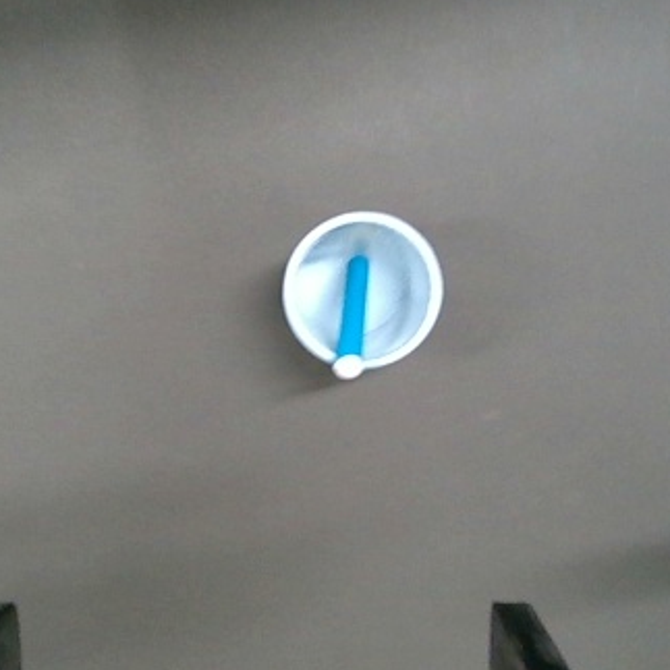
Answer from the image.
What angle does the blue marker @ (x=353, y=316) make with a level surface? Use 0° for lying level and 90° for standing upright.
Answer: 51°
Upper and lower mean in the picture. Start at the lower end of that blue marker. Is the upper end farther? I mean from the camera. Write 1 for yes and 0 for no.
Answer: 1
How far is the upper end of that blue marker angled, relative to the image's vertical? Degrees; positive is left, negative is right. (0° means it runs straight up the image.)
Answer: -6
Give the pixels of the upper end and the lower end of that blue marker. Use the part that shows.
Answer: (x=359, y=254) and (x=347, y=379)
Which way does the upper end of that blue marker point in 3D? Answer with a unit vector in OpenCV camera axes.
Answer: [0.08, -0.72, 0.69]
